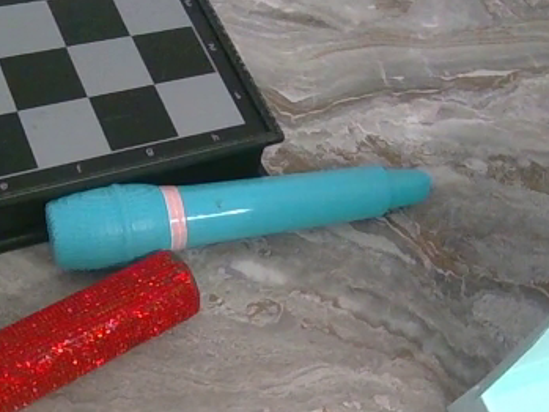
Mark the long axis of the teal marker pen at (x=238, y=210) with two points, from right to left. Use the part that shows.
(x=432, y=183) and (x=48, y=237)

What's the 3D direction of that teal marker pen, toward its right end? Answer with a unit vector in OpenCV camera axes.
(0.89, -0.12, 0.44)

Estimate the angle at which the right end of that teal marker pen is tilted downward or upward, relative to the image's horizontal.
Up by 8°

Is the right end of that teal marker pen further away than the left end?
Yes

